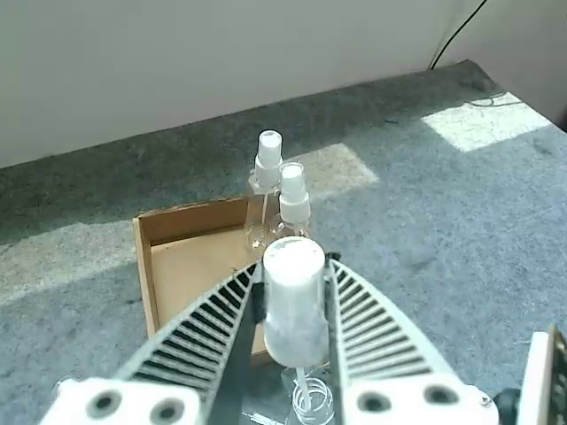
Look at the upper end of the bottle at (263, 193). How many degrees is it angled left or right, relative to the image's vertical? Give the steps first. Ends: upper (274, 130); lower (252, 256)
Result: 10° right
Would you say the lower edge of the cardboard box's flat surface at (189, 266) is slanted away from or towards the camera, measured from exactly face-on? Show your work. Normal (right, down, forward): x=0.14, y=-0.64, z=-0.75
Result: towards
